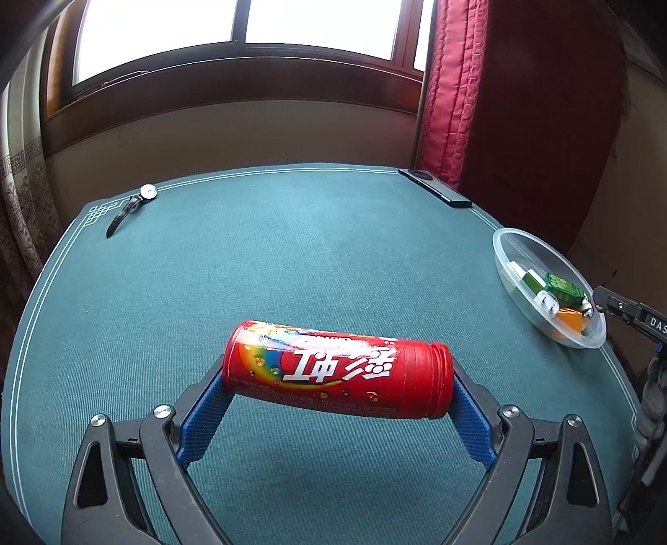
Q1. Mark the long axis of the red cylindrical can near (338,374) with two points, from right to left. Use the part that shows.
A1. (453,384) and (224,352)

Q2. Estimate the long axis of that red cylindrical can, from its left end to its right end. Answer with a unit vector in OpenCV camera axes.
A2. x=0.99, y=0.12, z=-0.09

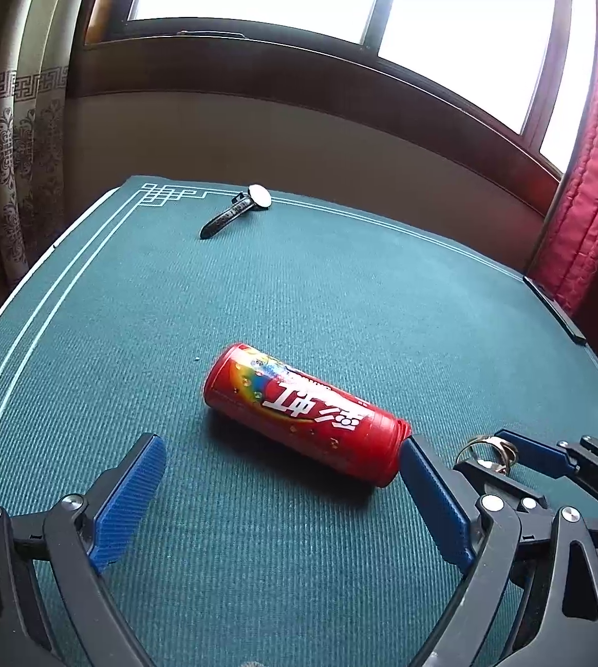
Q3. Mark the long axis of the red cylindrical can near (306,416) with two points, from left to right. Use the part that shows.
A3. (212,367) and (402,461)

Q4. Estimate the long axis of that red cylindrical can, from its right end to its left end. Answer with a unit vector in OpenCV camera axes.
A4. x=-0.90, y=-0.43, z=0.11

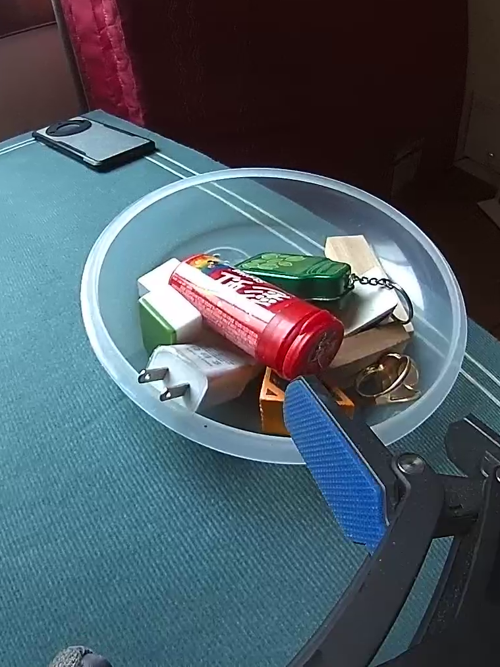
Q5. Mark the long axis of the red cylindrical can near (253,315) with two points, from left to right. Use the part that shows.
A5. (176,265) and (328,366)

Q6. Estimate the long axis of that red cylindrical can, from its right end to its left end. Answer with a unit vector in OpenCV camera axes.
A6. x=-0.68, y=-0.48, z=0.55

